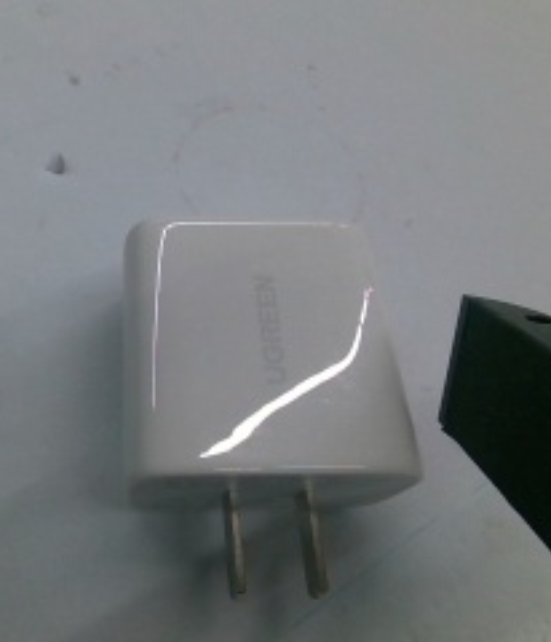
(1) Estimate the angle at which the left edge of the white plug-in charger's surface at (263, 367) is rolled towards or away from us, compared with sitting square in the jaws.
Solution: towards by 4 degrees
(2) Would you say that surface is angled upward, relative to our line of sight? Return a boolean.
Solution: true
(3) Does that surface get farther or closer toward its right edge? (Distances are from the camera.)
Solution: farther
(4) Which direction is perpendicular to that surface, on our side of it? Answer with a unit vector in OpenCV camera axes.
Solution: (0.24, -0.47, -0.85)
